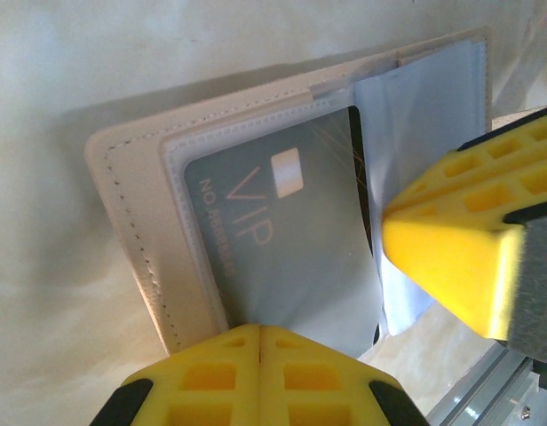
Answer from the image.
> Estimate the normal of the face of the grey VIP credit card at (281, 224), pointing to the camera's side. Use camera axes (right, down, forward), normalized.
[0.58, 0.15, -0.80]
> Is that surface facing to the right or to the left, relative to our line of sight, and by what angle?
38 degrees right.
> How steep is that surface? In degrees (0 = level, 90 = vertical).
2 degrees.
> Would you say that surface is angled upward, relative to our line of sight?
No.
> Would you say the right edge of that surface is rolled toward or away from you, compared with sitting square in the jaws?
Away.
